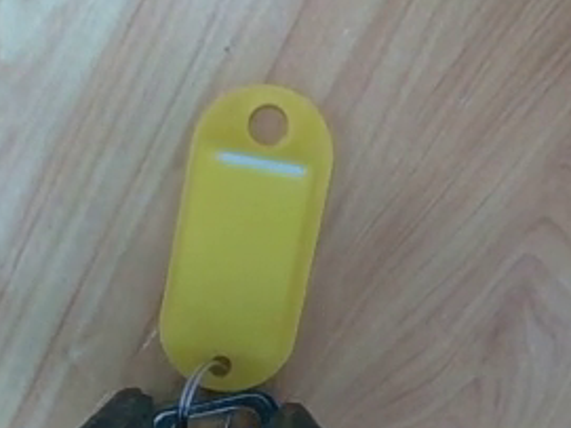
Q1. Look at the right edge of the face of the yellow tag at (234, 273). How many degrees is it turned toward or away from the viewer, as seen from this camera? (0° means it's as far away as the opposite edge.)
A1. toward by 3°

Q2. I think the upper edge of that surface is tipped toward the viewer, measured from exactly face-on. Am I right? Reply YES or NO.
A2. YES

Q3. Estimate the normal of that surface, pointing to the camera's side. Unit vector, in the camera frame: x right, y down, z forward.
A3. x=0.00, y=0.20, z=-0.98

